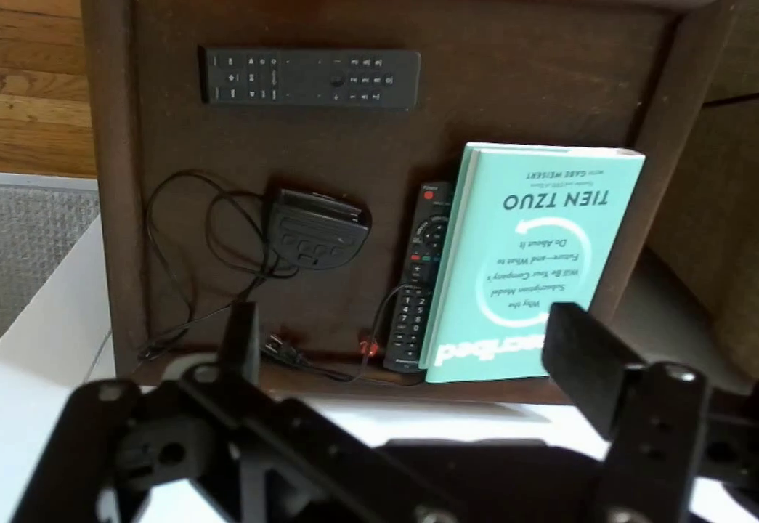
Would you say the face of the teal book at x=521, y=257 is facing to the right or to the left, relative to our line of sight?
right
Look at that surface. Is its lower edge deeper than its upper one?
yes
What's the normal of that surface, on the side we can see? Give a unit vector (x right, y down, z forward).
(0.32, 0.45, -0.83)
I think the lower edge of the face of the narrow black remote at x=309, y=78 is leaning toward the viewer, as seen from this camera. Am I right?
no
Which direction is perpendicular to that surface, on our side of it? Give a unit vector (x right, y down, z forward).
(0.10, 0.47, -0.88)
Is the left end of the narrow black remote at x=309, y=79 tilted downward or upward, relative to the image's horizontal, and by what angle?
up by 1°
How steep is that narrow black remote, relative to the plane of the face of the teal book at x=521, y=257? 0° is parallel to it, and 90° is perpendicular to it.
13°
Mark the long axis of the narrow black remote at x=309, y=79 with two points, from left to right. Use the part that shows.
x=202, y=77 and x=417, y=80
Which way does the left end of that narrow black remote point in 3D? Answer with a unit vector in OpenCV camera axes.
(-0.99, -0.03, -0.12)
